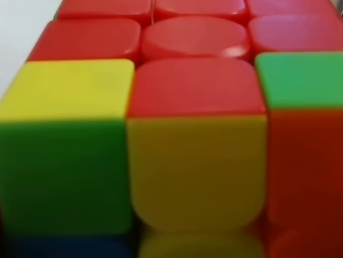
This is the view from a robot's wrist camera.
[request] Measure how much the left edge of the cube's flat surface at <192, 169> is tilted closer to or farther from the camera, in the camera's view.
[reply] 3° closer
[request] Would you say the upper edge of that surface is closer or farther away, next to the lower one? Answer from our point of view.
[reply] closer
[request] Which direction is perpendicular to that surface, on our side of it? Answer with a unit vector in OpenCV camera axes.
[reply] x=0.01, y=0.52, z=-0.85
